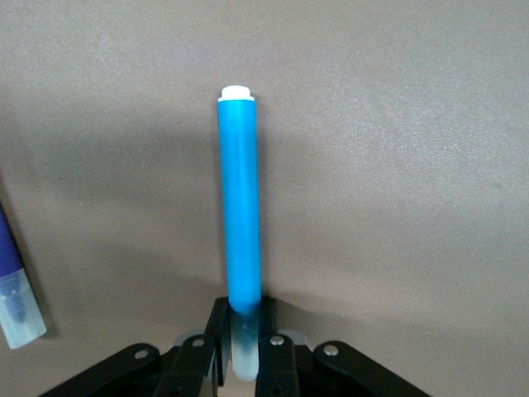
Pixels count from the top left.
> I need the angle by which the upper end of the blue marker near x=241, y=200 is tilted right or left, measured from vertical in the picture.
3 degrees left
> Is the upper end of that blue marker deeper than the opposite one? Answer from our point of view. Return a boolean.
false
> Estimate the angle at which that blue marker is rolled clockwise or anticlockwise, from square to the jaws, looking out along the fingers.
2 degrees anticlockwise
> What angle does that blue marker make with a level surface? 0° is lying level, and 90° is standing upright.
2 degrees
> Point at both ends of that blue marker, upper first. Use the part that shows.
x=234, y=86 and x=247, y=313
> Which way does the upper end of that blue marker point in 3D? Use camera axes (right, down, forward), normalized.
x=-0.04, y=-0.98, z=-0.20
